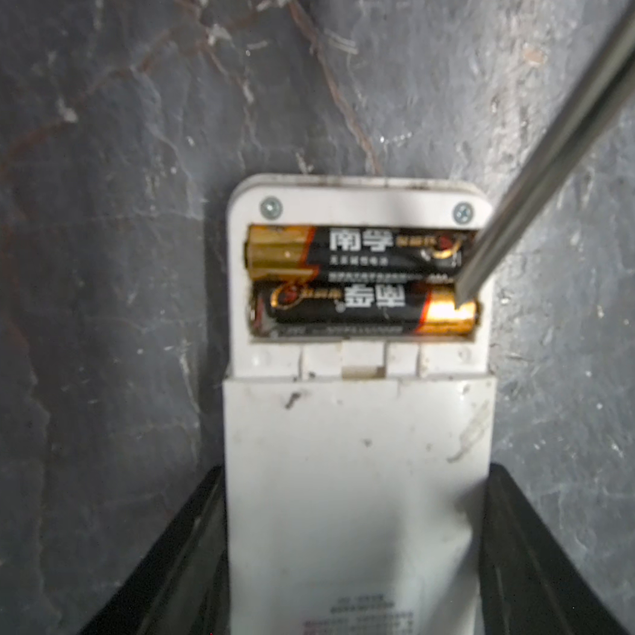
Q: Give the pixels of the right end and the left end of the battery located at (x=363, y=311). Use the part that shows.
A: (x=478, y=313) and (x=249, y=308)
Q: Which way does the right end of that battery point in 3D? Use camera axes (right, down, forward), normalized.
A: x=1.00, y=0.02, z=0.04
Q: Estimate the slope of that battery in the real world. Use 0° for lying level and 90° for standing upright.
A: 0°
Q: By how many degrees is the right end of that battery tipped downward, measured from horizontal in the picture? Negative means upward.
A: 1
